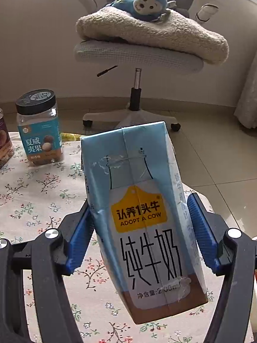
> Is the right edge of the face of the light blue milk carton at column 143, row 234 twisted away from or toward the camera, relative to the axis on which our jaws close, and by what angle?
Away from the camera by 2°
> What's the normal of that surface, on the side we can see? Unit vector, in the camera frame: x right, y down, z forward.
[-0.04, -0.17, -0.99]
